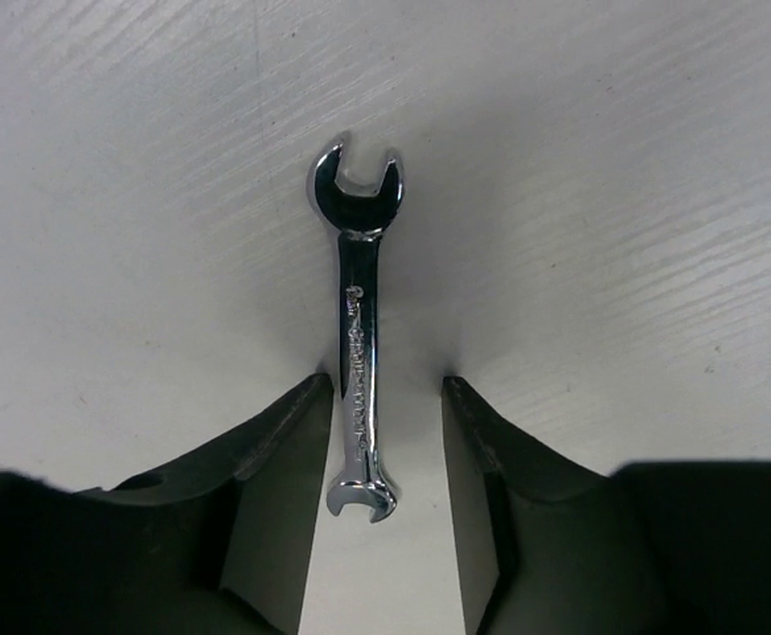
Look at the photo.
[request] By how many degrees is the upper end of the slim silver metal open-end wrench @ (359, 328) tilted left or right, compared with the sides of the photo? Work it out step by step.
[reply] Ends: upper (359, 134); lower (359, 522)
Result: 0 degrees
